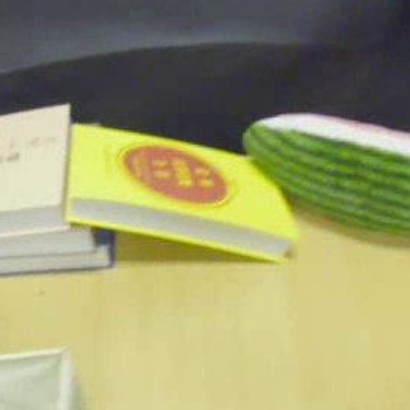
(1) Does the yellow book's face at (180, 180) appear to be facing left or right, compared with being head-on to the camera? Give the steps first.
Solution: Normal (right, down, forward): x=0.31, y=-0.77, z=-0.55
Result: Right
